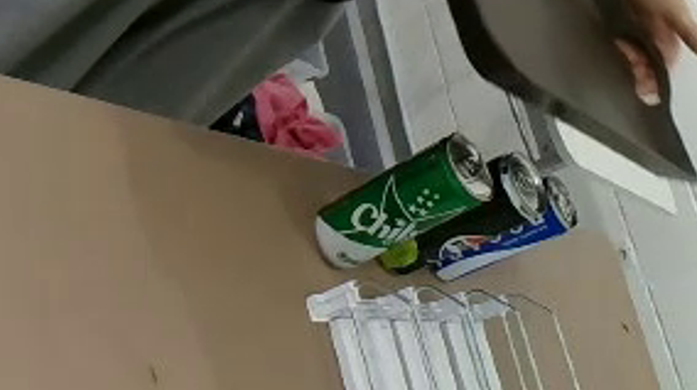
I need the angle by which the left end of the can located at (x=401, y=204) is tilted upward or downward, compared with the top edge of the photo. down by 28°
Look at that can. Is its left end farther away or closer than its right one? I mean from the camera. farther away
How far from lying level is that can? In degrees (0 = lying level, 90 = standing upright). 87°
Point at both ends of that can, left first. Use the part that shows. (x=319, y=248) and (x=482, y=161)
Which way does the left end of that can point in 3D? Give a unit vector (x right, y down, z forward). [-0.75, 0.42, 0.51]
